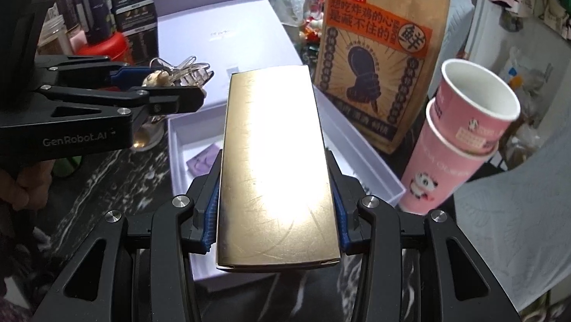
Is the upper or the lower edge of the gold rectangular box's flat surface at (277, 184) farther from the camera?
Upper.
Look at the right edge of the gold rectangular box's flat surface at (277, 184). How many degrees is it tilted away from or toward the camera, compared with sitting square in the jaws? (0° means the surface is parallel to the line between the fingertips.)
6 deg toward.
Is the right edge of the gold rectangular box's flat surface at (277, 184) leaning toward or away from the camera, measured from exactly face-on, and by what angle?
6 deg toward.
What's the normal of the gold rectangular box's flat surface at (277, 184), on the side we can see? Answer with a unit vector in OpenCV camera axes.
x=-0.08, y=-0.44, z=-0.89
